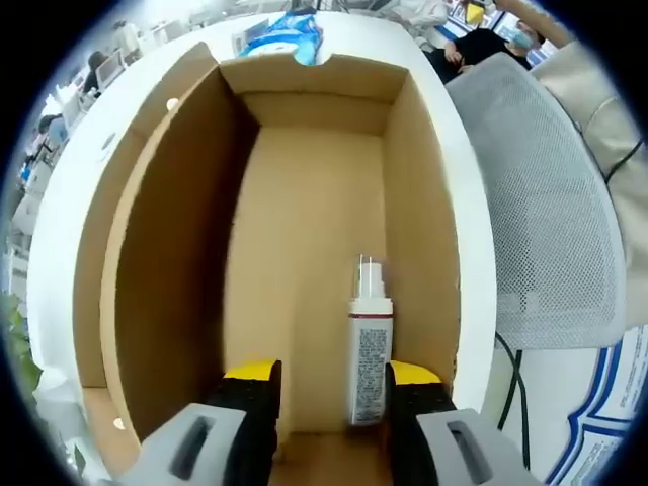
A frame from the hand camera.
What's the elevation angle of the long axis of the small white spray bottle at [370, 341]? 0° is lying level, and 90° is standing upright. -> 2 degrees
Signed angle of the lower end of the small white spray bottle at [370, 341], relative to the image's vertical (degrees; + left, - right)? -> 1
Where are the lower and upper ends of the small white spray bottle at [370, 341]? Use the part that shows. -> [365, 426] and [370, 255]
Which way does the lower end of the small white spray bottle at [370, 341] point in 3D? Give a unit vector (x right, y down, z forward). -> [-0.03, 0.95, -0.31]
